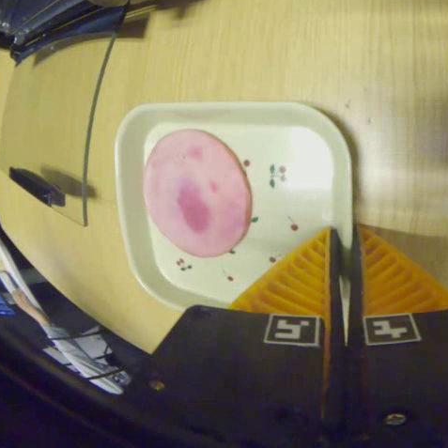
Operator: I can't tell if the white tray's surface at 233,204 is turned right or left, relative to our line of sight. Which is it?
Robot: Left.
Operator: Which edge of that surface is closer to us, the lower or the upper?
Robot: The upper edge.
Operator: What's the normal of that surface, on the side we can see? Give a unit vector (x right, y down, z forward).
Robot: (-0.49, 0.32, -0.81)
